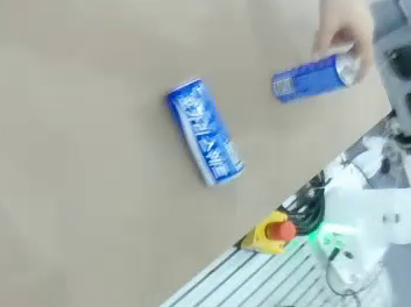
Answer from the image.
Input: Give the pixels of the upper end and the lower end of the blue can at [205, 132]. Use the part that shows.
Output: [184, 84] and [225, 180]
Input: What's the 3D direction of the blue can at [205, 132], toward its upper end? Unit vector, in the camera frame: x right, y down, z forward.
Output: [-0.39, -0.91, -0.13]
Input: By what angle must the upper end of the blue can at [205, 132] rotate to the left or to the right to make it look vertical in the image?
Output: turn it to the right by 23°
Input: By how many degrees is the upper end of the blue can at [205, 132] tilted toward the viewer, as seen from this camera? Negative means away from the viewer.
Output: 5
